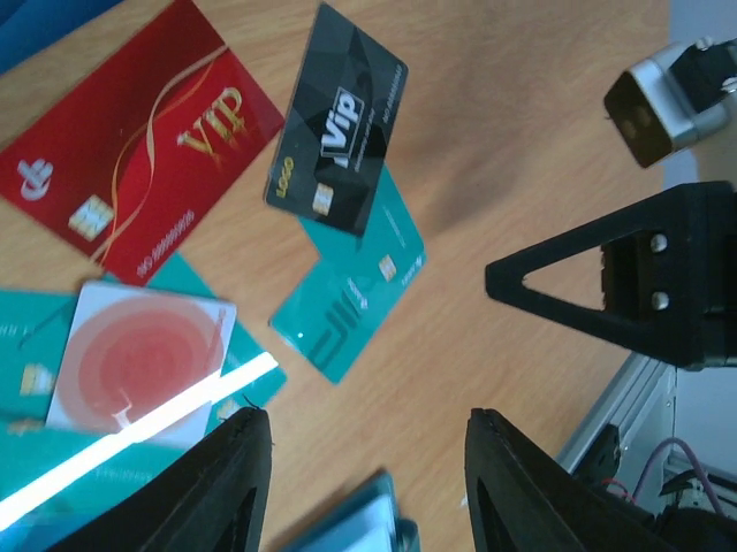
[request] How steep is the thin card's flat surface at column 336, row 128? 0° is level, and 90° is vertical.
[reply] 1°.
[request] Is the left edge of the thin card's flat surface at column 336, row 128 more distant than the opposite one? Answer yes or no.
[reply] No.
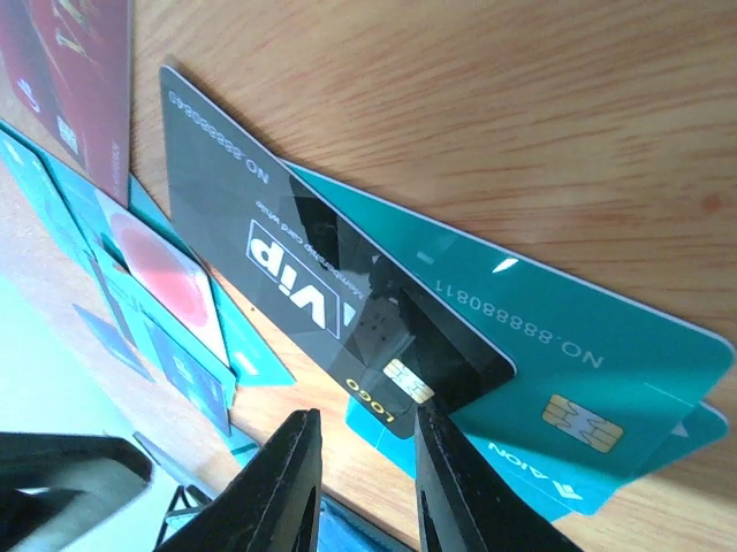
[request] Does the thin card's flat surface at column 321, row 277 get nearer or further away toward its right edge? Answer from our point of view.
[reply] Nearer.
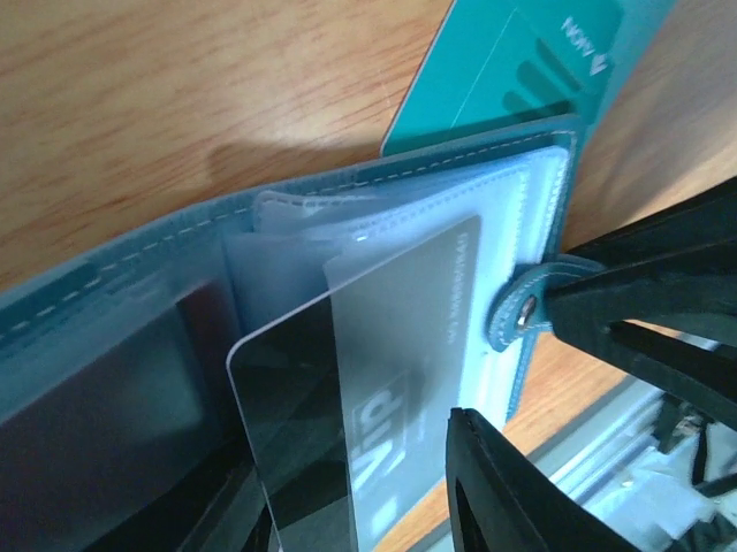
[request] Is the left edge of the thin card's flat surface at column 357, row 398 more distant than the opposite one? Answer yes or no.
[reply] No.
